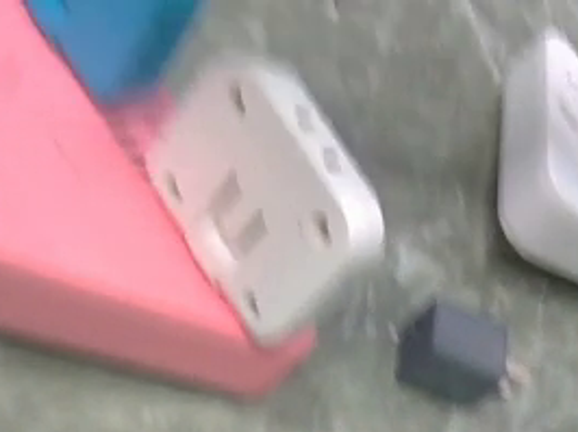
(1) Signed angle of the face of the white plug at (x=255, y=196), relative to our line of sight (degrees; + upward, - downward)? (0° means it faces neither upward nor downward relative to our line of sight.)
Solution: -8
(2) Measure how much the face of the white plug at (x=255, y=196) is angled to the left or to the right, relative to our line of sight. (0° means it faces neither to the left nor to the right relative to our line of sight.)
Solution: 42° to the left
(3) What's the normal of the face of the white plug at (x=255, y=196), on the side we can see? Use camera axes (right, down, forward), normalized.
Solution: x=-0.64, y=0.11, z=-0.76
